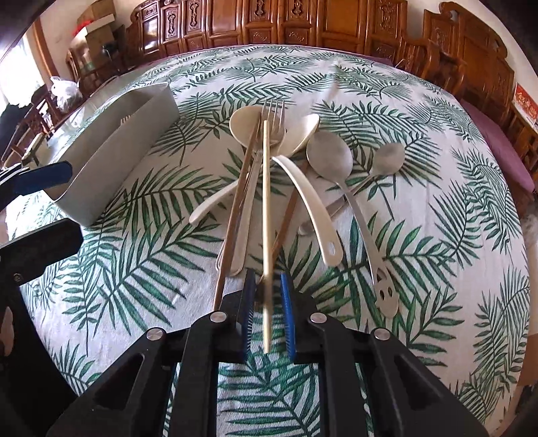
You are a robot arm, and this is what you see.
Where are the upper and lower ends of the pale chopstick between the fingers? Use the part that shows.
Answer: 265,120 and 268,353
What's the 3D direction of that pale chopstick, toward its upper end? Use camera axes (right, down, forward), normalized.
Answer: (-0.01, -0.90, 0.44)
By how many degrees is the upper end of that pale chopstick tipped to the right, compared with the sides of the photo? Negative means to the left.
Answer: -1
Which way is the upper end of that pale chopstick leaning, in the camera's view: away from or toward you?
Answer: away
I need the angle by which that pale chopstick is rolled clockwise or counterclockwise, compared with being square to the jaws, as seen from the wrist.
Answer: CCW by 1°
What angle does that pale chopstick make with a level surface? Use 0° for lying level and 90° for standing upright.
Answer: 5°
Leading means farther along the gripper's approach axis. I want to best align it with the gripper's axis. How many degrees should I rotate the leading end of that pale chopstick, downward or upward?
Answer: turn it down by 51°
